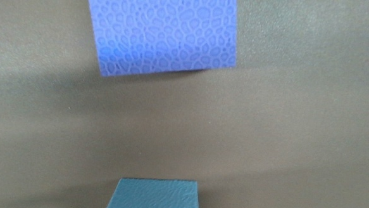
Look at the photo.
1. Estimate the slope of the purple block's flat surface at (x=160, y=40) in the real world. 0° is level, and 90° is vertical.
1°
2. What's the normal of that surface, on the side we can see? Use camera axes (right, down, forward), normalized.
x=-0.01, y=0.15, z=-0.99
